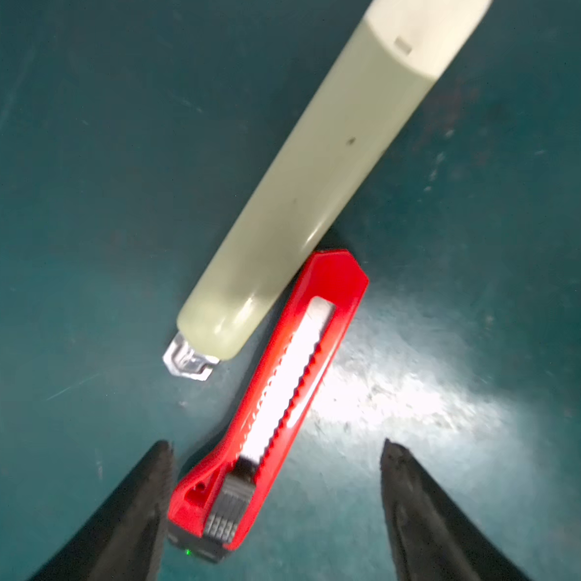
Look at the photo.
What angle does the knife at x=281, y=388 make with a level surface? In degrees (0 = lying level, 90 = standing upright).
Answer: 2 degrees
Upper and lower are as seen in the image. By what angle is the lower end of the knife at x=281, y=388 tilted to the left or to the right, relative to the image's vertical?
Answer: 27 degrees left
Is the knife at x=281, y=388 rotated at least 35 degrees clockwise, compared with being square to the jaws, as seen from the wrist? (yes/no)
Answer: no
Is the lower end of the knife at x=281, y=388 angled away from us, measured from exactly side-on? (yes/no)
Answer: yes
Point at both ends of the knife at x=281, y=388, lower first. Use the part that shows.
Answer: x=194, y=560 and x=350, y=252
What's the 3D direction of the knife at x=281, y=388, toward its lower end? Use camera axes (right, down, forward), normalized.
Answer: x=-0.44, y=0.86, z=0.26
